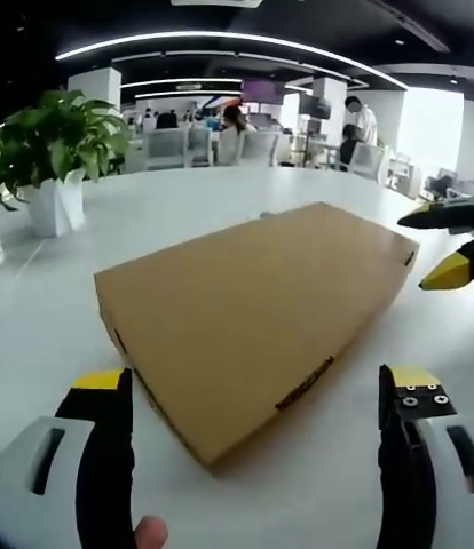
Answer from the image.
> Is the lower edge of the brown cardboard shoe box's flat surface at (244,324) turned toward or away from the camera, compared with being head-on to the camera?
Toward.
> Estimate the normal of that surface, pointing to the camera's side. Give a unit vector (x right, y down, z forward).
(0.03, -0.78, -0.62)
